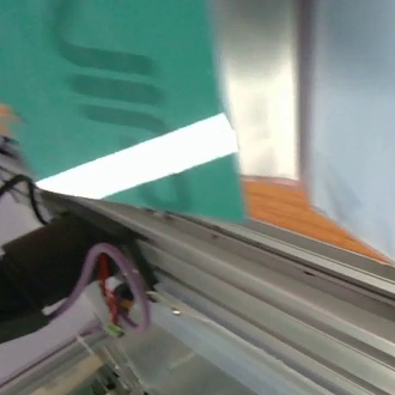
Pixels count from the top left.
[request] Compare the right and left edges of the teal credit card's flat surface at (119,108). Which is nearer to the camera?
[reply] Right
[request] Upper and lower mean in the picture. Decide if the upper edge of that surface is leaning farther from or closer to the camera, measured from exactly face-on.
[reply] Closer
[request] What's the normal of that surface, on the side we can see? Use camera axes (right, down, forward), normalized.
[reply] (-0.41, 0.55, -0.73)
